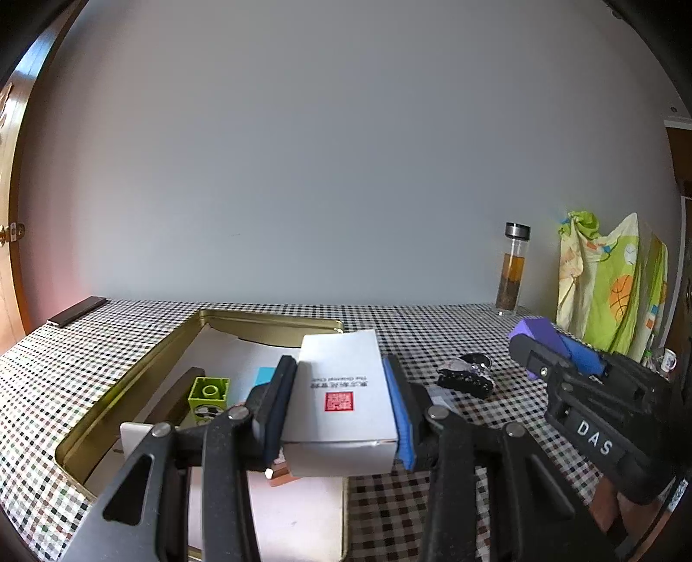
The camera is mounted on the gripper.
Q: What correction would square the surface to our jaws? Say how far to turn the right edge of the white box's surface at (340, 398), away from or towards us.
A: turn it away from us by 4 deg
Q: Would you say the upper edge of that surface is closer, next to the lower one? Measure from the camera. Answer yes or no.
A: no
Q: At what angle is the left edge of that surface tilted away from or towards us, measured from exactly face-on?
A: away by 4 deg
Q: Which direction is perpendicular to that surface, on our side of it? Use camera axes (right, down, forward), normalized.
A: (-0.05, -0.93, -0.35)
